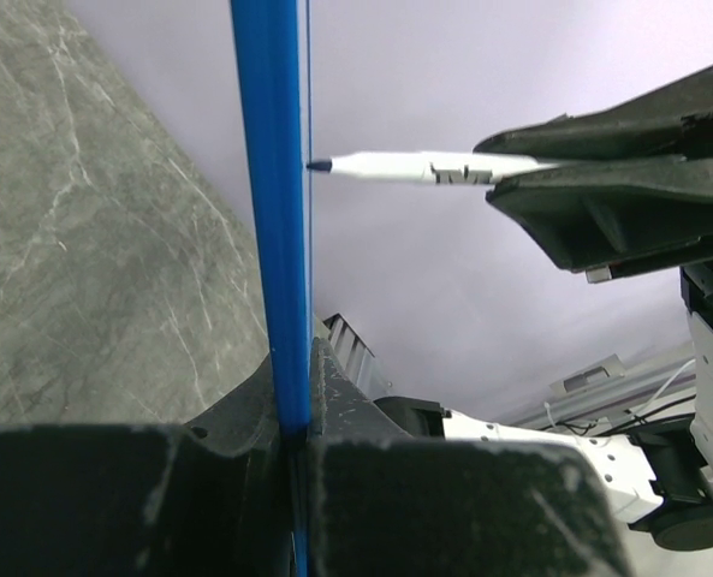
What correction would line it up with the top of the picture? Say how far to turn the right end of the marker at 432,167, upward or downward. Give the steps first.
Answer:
Ends: right 570,168; left 307,167
Result: 0°.
